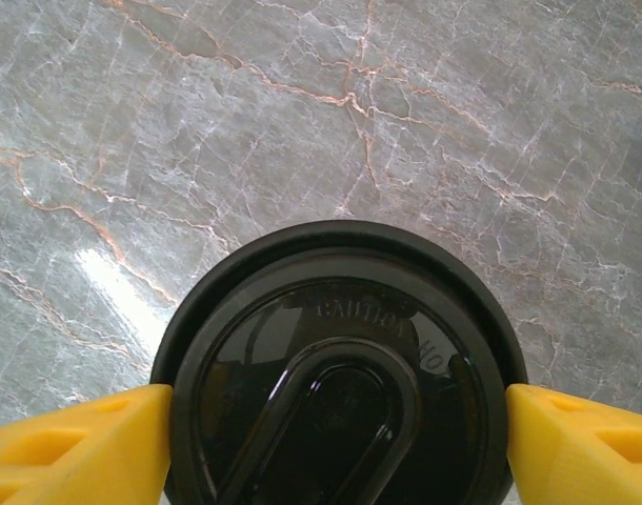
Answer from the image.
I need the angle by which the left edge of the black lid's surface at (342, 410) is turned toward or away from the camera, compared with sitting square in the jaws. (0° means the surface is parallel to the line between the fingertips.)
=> 1 degree toward
